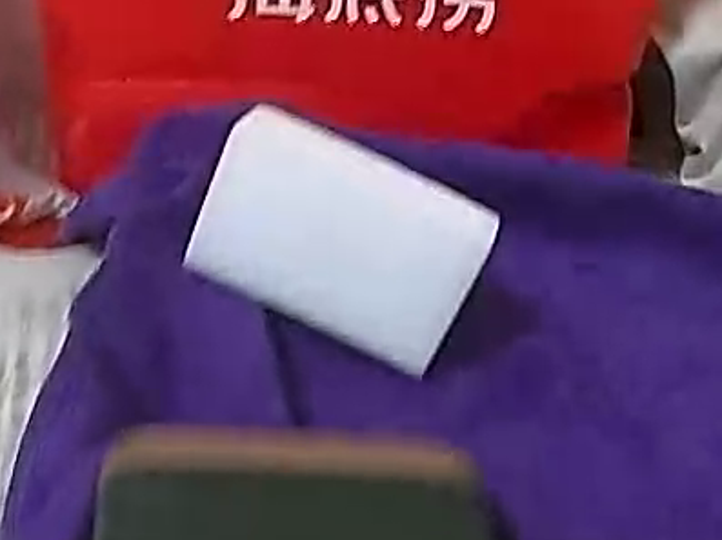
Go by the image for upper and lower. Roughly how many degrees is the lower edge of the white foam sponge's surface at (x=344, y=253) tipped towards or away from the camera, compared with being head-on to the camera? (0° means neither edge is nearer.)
Away from the camera by 20 degrees.
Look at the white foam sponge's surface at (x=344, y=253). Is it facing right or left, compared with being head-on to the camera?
Left.
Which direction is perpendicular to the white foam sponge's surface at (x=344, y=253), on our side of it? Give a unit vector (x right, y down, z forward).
[-0.16, 0.35, -0.92]
